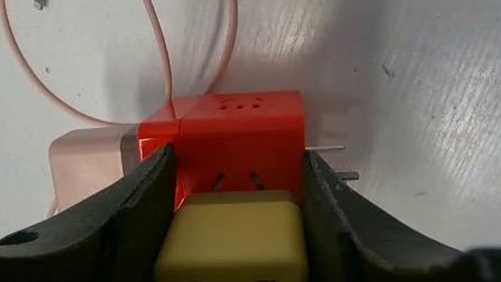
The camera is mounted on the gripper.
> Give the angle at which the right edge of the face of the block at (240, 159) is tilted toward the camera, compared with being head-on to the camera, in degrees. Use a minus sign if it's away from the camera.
5
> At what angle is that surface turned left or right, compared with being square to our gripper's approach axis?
2 degrees left
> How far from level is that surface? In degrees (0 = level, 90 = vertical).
17 degrees
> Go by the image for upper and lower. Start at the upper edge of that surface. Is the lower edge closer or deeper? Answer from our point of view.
Deeper
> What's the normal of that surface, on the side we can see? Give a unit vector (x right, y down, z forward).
[-0.06, 0.19, -0.98]
